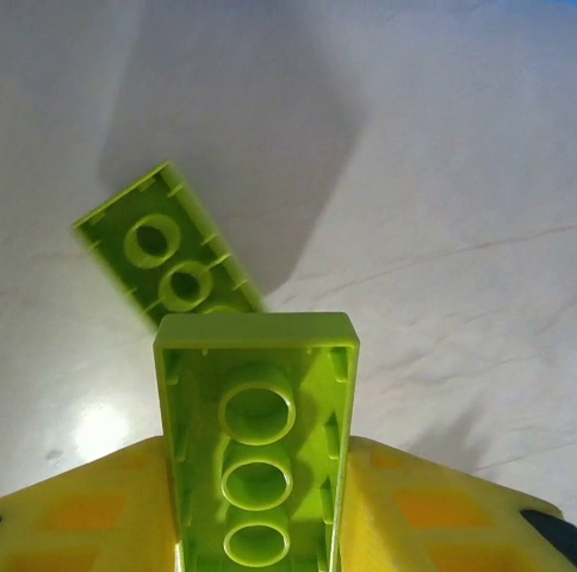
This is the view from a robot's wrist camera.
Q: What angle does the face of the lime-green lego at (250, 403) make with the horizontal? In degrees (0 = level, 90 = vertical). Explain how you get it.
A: Normal (right, down, forward): (0.13, 0.38, -0.92)
Up: (0.26, 0.25, -0.93)
Result: 10°
